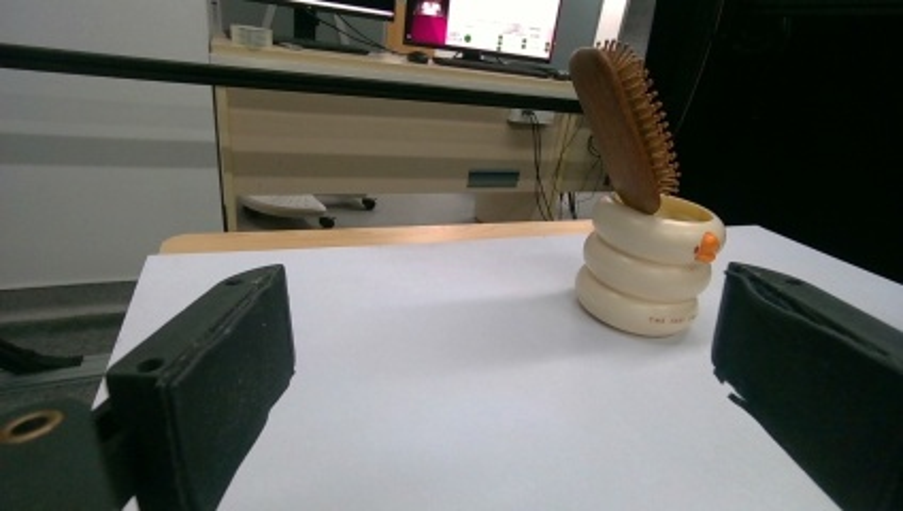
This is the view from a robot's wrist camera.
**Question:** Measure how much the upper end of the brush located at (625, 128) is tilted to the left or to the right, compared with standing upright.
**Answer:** 34 deg to the left.

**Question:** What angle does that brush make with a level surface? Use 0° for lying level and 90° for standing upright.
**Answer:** 55 deg.

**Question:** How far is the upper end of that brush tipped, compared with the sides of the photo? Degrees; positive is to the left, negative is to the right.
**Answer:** 21

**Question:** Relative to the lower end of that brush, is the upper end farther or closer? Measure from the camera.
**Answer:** Closer.

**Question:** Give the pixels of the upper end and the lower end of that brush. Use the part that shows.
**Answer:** (592, 42) and (657, 211)

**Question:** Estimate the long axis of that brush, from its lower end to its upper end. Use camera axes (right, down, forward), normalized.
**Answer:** x=-0.46, y=-0.84, z=-0.29

